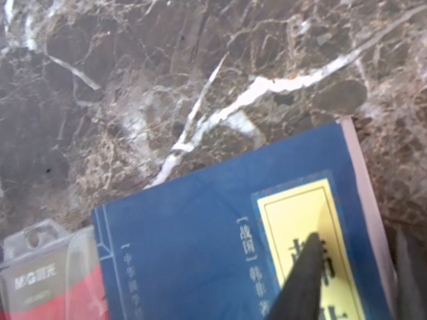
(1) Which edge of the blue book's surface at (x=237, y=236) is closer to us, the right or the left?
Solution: Right
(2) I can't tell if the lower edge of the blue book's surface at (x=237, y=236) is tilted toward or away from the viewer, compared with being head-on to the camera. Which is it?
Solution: Away
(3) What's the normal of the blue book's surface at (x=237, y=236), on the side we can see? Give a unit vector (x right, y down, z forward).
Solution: [-0.67, 0.20, -0.71]
